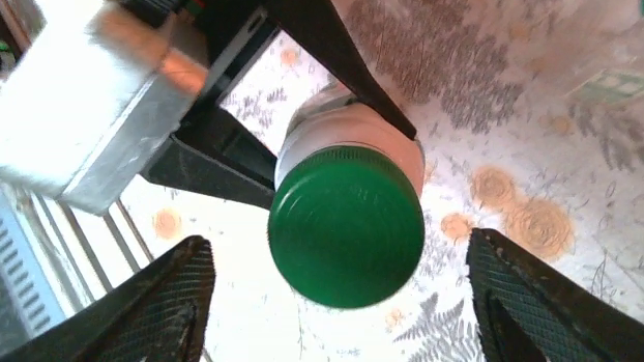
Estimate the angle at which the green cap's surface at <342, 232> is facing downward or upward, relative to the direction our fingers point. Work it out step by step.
Normal (right, down, forward): (-0.05, 0.31, -0.95)
Fingers: (0.03, -0.59, 0.81)
Result: Up by 18 degrees
